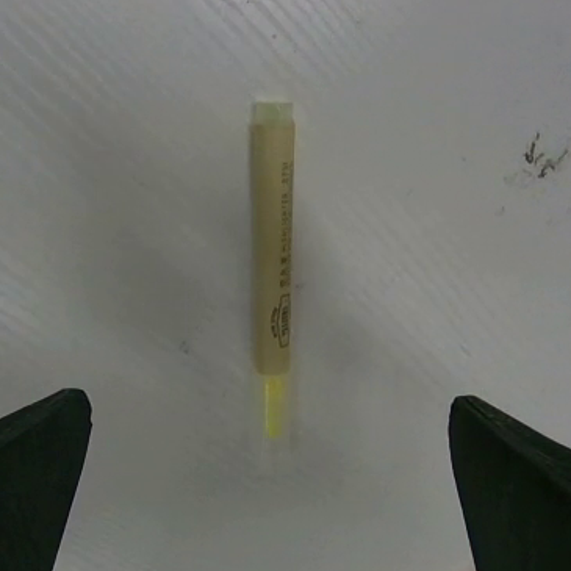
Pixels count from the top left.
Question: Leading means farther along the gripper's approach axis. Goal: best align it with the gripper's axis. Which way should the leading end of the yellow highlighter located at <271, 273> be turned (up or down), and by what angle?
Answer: turn it down by 64 deg

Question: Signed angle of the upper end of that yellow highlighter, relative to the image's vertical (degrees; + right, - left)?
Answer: -1

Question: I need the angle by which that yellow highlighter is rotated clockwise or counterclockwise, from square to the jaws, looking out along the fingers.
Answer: 0 deg

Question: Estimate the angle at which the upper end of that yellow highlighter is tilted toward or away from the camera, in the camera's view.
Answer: toward the camera by 20 deg

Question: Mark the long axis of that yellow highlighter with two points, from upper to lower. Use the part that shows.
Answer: <269, 100> and <273, 438>

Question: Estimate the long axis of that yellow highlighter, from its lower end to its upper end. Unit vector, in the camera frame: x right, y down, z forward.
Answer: (0.00, -0.94, -0.34)

